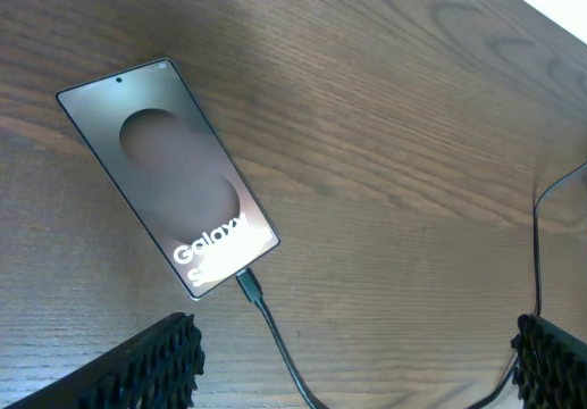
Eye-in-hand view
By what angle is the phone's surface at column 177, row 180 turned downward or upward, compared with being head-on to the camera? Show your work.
Normal (right, down, forward): x=0.36, y=-0.10, z=-0.93
Result: Up by 9 degrees.
